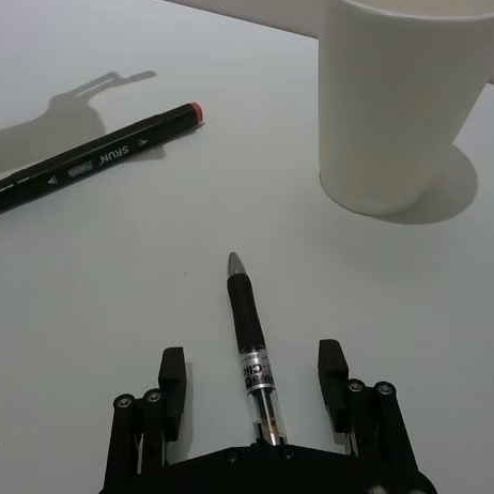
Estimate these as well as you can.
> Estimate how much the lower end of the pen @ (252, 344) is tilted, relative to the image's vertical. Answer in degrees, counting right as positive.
12
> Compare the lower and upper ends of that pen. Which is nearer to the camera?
lower
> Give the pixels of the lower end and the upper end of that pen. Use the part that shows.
(274, 446) and (232, 252)
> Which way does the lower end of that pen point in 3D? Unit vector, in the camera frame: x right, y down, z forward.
x=0.19, y=0.78, z=-0.59
